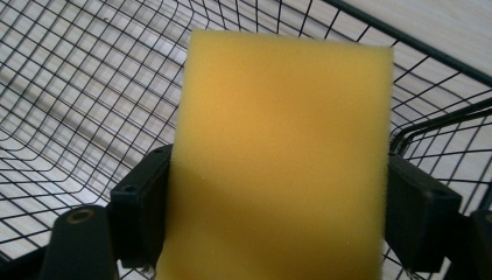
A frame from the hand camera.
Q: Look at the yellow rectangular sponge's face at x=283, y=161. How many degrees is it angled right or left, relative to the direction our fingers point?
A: Left by 4 deg.
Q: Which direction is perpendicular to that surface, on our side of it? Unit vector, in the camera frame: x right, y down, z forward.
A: x=-0.05, y=-0.03, z=-1.00
